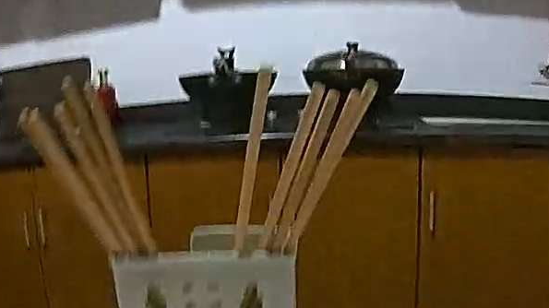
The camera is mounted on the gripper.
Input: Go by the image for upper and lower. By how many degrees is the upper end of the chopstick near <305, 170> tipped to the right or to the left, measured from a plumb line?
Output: 20° right
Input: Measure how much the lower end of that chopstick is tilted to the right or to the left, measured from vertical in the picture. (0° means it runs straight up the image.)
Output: 21° left
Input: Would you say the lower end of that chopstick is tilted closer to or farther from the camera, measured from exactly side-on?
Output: farther
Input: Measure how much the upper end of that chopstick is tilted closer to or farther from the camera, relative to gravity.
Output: 22° closer
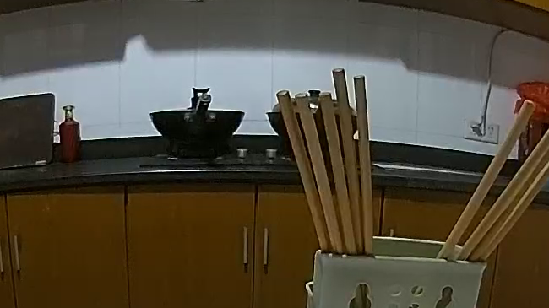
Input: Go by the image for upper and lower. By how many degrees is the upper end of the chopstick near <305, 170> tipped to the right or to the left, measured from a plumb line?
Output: 17° left
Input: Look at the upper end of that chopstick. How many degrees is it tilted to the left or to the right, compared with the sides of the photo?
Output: 15° left
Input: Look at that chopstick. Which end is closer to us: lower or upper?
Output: upper
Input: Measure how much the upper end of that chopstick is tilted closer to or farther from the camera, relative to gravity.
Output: 26° closer
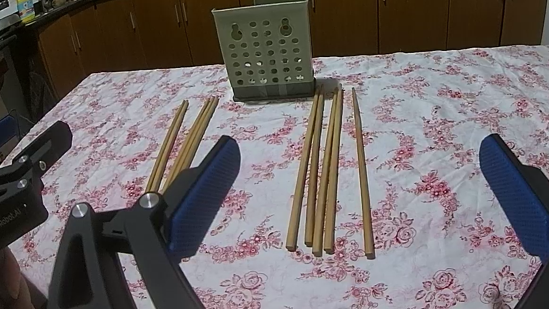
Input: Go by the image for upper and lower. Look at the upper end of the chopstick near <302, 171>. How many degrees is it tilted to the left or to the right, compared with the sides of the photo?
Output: 10° right
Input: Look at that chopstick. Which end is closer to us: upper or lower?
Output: lower
